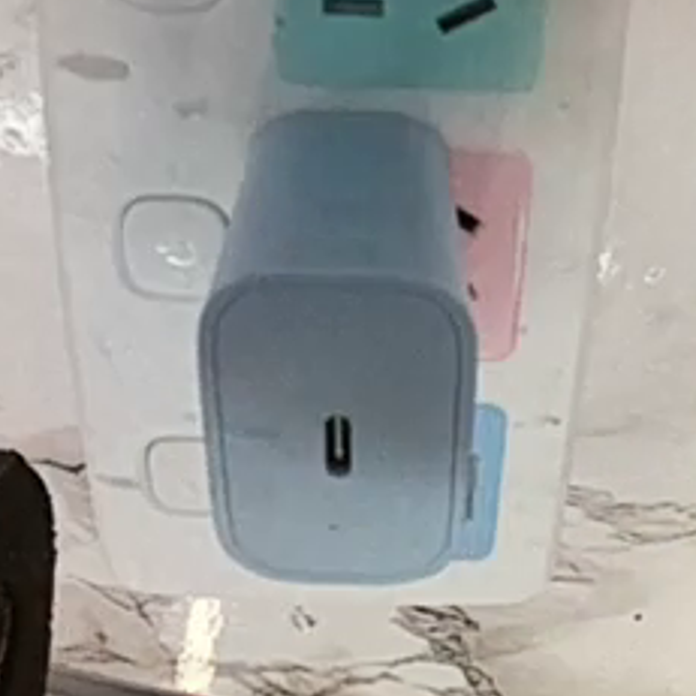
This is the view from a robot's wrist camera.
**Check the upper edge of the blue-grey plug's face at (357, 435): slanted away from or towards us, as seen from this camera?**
towards us

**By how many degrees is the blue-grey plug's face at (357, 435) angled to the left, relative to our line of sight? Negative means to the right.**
1

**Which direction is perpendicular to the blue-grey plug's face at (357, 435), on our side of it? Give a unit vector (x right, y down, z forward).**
x=-0.03, y=0.54, z=-0.84

